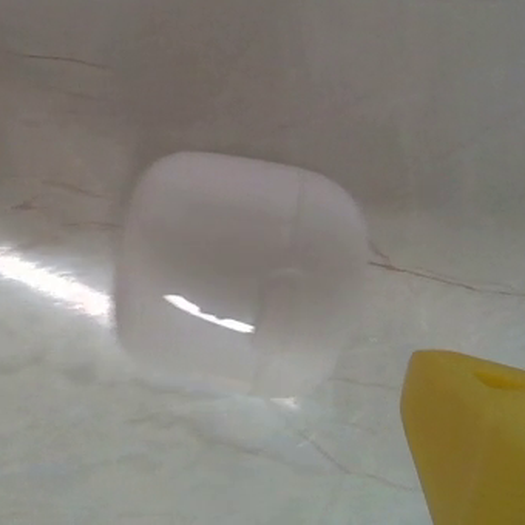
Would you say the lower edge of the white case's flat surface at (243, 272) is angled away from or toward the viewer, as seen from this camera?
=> Away.
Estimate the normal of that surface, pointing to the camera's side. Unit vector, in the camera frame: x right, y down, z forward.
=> x=0.08, y=0.40, z=-0.91
